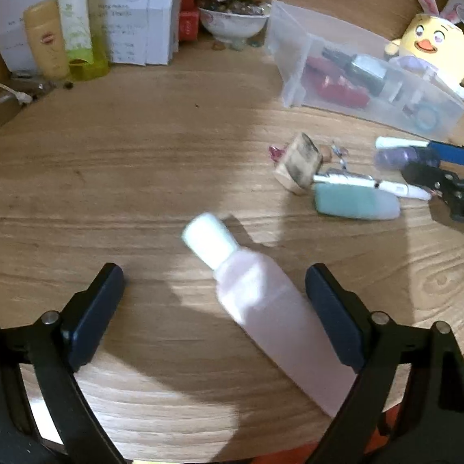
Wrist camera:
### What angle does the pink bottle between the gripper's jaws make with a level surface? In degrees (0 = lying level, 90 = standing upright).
5°

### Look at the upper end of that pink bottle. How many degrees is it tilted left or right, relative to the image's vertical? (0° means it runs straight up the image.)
Left by 39°

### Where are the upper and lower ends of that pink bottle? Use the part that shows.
(198, 216) and (349, 403)

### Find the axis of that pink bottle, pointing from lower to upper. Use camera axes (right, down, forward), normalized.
[-0.61, -0.77, 0.20]

